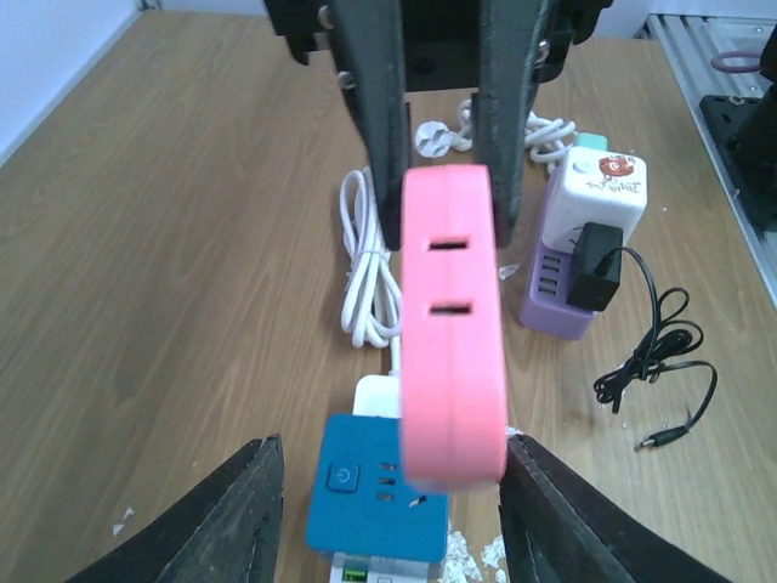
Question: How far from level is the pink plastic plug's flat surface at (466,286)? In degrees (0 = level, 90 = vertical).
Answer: 14°.

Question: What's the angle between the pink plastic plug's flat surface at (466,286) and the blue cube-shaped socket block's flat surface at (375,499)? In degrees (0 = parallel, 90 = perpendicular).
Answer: 11°.

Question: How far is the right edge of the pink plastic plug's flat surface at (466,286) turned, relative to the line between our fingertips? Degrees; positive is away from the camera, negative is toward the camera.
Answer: -9

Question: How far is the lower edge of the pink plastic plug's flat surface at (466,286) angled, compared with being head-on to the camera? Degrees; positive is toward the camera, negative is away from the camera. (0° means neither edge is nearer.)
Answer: 27

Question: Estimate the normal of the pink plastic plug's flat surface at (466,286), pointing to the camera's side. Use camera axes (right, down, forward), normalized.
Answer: x=-0.16, y=-0.44, z=-0.88

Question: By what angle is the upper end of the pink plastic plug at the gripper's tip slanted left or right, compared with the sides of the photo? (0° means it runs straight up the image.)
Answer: Left by 1°.

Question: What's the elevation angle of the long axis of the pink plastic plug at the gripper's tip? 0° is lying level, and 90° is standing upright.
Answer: 11°.

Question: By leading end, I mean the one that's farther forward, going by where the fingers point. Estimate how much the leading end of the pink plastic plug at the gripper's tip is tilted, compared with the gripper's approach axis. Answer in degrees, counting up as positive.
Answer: 40

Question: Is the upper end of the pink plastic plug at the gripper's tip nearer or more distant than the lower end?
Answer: More distant.

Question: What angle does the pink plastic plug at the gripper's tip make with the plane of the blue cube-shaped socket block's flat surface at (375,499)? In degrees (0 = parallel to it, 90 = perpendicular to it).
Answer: 12°.

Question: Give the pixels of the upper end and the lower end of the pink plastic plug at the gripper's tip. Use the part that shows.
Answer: (449,165) and (456,491)

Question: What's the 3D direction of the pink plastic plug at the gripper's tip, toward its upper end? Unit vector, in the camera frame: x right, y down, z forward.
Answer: x=0.04, y=-0.91, z=0.42

